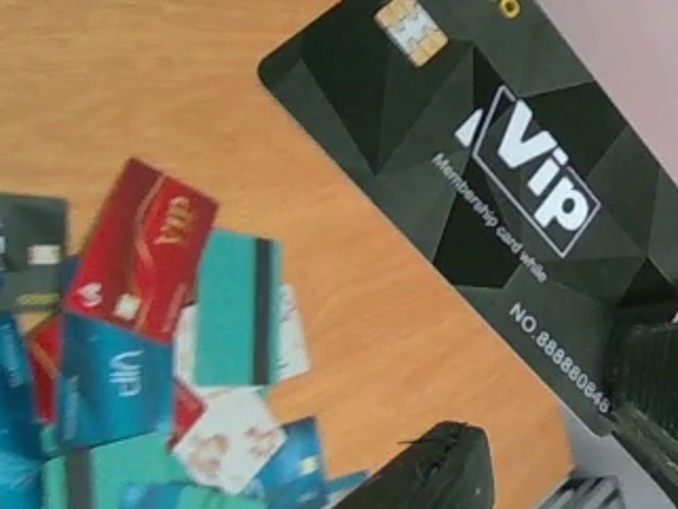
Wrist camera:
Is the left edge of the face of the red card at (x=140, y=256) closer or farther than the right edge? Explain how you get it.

Normal (right, down, forward): [0.67, -0.20, -0.72]
Result: closer

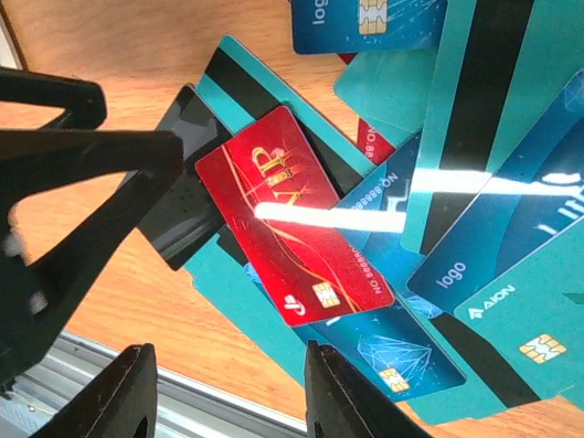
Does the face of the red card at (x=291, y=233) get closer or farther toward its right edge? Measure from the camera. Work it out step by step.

Normal (right, down, forward): [-0.44, 0.39, -0.81]
Result: closer

